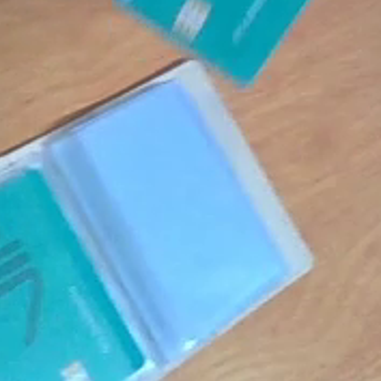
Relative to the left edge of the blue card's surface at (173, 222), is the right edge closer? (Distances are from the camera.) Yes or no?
No
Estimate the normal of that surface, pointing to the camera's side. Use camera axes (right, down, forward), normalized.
[0.44, -0.20, -0.87]
